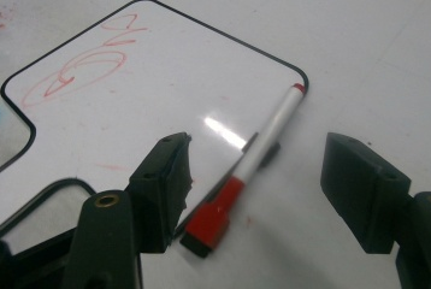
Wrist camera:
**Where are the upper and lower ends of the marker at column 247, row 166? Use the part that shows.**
column 302, row 85 and column 191, row 250

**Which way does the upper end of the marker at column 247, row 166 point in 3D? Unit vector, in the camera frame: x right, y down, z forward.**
[0.56, -0.73, 0.39]

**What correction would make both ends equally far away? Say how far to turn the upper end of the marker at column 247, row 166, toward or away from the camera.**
turn it 26° toward the camera

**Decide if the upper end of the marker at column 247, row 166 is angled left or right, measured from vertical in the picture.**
right

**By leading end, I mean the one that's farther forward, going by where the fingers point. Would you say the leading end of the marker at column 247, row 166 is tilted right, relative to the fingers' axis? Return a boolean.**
true

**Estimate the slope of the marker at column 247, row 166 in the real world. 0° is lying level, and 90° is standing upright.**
2°

